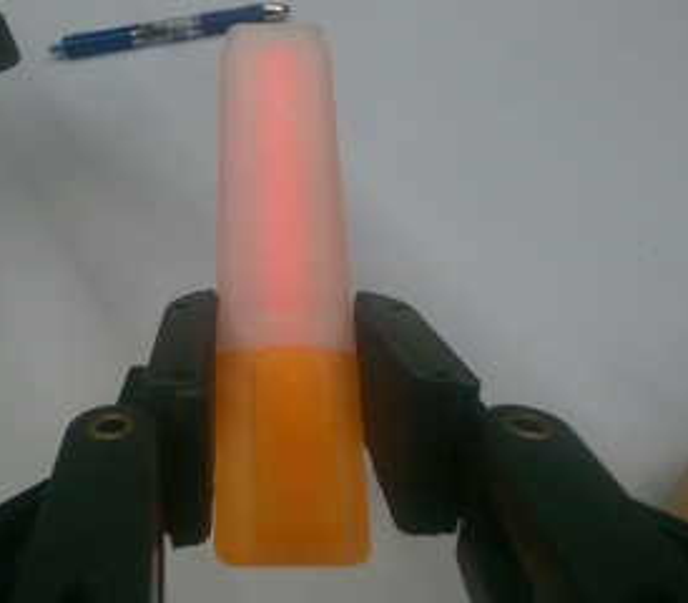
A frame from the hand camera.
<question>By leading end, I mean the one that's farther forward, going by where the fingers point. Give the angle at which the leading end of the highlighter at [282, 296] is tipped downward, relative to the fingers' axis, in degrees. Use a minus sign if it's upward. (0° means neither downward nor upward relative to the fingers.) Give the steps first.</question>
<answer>Ends: upper [280, 23]; lower [284, 567]
Axis, lower to upper (right, down, forward): x=-0.04, y=-0.94, z=0.33
Fingers: x=-0.20, y=-0.31, z=0.93
Result: -53</answer>
